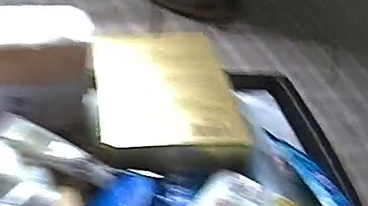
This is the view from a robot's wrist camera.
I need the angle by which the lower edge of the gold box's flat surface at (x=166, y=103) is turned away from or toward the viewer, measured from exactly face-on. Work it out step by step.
Normal (right, down, forward): (0.08, -0.80, -0.60)
Result: 53° toward the viewer
